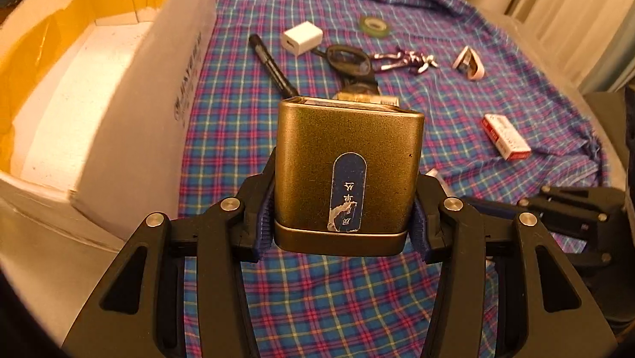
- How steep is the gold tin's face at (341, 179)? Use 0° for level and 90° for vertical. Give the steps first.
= Normal (right, down, forward): [-0.07, 0.30, -0.95]
Up: [0.13, -0.42, -0.90]
Result: 44 degrees
